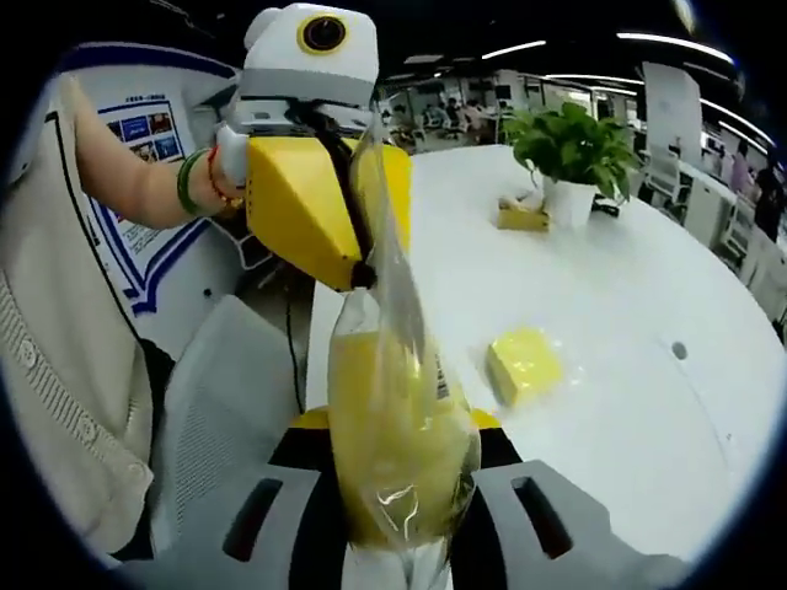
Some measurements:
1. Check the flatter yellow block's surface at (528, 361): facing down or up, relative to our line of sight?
Up
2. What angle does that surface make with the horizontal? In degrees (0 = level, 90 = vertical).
2°
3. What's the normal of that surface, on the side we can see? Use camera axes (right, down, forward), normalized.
x=-0.17, y=-0.74, z=-0.66
